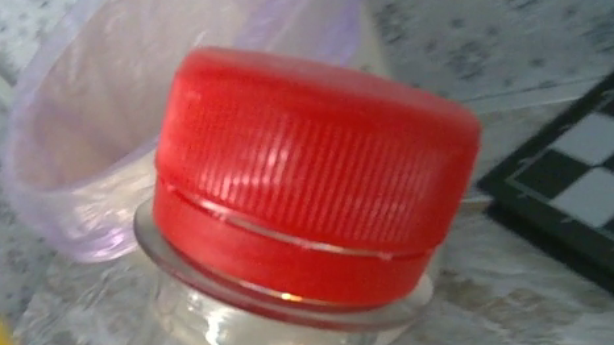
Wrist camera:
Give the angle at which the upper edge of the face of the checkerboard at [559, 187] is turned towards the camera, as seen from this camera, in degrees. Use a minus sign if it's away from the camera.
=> -37
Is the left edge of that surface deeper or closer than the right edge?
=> deeper
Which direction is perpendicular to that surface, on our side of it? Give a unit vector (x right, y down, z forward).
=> x=-0.45, y=-0.62, z=-0.65
